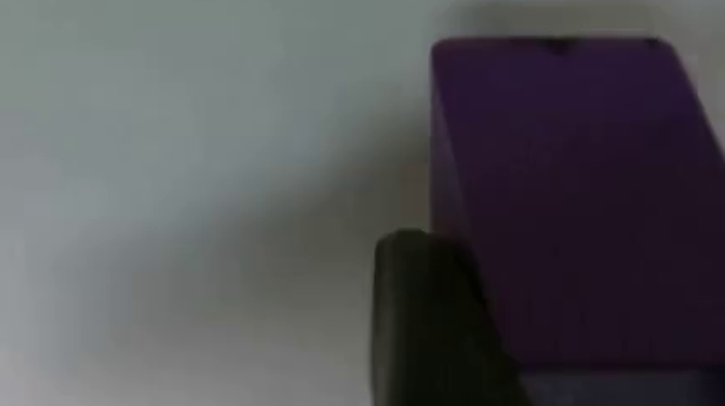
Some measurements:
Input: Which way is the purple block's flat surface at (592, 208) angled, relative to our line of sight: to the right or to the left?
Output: Right
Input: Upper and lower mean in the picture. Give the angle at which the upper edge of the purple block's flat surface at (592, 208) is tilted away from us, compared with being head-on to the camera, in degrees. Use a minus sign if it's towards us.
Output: 42
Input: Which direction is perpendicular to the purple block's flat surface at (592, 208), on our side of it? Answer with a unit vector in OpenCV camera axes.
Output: x=0.10, y=-0.65, z=-0.75
